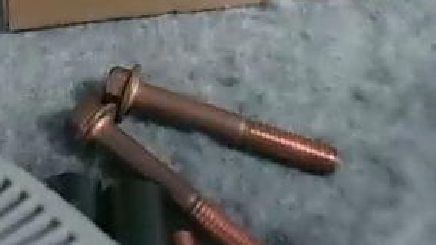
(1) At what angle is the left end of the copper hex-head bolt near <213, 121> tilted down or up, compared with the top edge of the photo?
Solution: 19° up
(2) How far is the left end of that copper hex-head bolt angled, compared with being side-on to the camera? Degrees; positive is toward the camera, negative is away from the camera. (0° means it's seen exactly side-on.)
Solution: 2
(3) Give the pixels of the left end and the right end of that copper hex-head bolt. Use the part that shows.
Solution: <104, 84> and <337, 164>
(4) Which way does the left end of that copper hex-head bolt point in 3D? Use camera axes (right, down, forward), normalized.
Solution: [-0.95, -0.32, -0.04]
